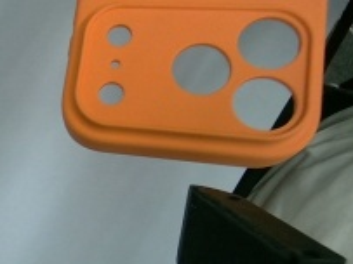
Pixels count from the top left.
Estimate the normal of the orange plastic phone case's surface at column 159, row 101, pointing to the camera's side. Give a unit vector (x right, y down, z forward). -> [0.20, -0.32, -0.92]
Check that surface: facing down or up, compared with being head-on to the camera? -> up
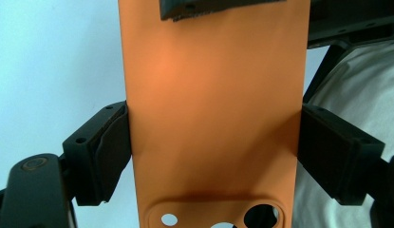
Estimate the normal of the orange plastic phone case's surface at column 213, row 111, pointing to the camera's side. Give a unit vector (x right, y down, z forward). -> [0.00, 0.20, -0.98]
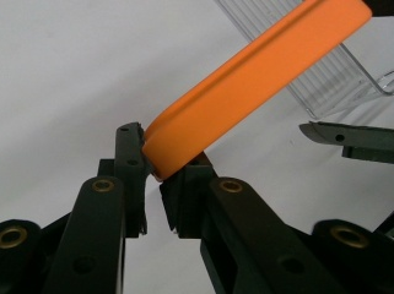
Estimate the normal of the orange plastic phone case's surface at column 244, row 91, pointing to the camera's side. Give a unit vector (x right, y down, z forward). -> [0.13, 0.14, -0.98]
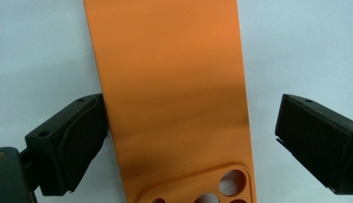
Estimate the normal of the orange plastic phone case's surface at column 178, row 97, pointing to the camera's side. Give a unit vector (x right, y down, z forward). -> [0.20, 0.11, -0.97]
